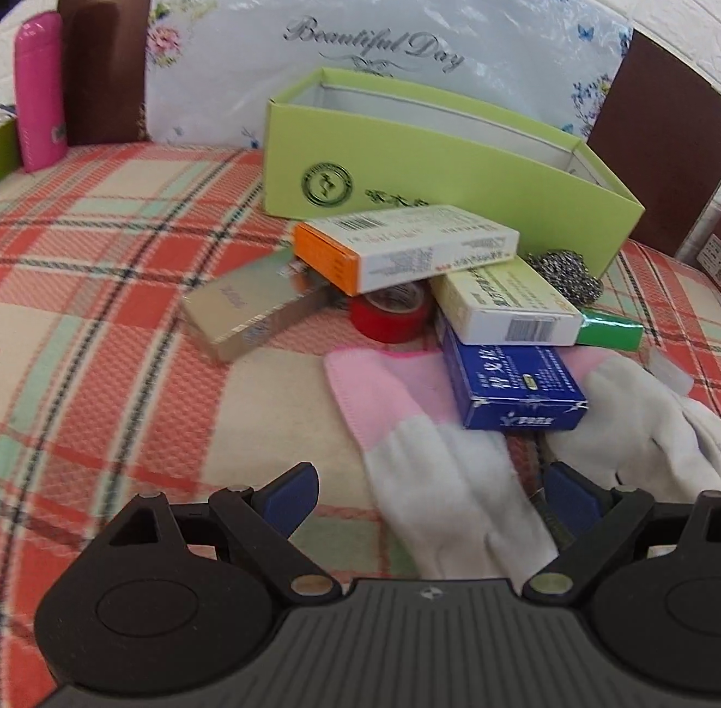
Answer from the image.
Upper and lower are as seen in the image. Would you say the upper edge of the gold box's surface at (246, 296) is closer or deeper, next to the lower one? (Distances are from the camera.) deeper
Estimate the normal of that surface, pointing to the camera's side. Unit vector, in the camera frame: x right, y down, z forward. [0.17, -0.60, -0.78]
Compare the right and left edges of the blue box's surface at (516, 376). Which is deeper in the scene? right
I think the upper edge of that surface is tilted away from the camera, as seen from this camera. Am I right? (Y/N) Y
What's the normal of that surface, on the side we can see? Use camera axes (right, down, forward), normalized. [0.08, -0.81, -0.58]
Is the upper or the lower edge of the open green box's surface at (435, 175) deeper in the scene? lower
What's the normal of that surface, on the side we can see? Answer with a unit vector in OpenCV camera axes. [-0.09, 0.76, -0.64]
